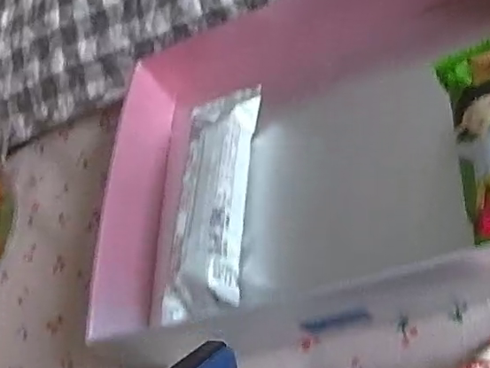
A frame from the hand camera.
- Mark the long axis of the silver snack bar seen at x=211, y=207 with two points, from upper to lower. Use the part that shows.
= x=227, y=85 and x=200, y=330
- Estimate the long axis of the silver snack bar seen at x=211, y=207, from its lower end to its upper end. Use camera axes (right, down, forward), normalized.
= [0.07, -0.82, 0.56]
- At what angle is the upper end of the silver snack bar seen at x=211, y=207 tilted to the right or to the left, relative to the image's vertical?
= 6° to the right.
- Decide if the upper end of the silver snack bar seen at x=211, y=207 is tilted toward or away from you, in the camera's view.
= Away from me.
